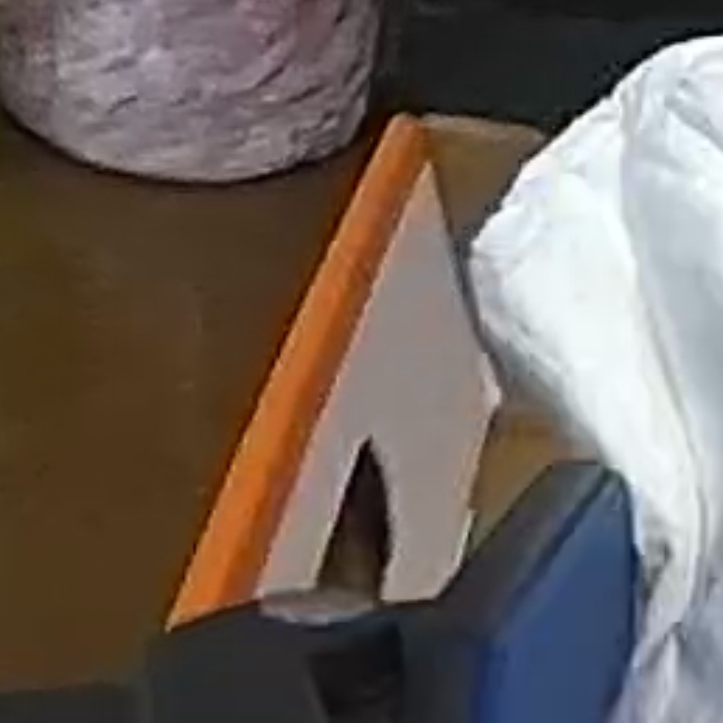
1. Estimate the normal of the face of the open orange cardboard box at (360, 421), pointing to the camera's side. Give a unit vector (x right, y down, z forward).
x=0.95, y=-0.09, z=-0.29
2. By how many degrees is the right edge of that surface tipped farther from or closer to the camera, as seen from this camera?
73 degrees farther.
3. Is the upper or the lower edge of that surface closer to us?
Lower.
